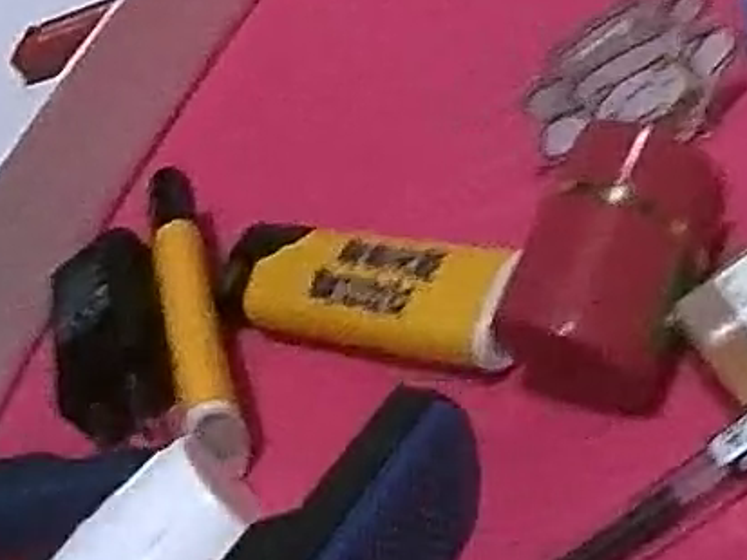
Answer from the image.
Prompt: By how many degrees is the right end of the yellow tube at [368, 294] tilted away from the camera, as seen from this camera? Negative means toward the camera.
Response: -46

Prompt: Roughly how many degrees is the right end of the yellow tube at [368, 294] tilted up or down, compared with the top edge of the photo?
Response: 9 deg down

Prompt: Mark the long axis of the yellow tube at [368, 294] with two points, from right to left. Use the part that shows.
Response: [514, 316] and [224, 269]

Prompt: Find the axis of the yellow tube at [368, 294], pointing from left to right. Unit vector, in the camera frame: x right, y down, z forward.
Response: [0.71, 0.09, -0.70]

